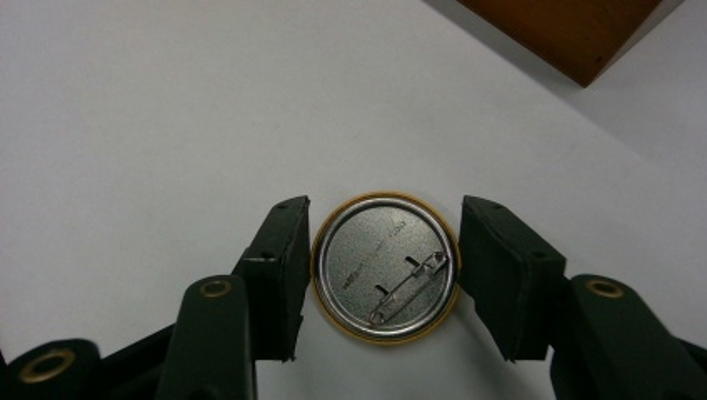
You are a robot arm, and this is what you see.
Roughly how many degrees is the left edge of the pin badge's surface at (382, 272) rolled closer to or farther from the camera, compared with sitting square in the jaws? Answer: farther from the camera by 5 degrees
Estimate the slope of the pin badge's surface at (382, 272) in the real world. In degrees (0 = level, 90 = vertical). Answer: 4 degrees
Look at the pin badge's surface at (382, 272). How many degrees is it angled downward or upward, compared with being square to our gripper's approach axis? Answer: upward by 36 degrees
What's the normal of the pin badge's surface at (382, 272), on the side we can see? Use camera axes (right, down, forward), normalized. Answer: [-0.07, -0.31, -0.95]
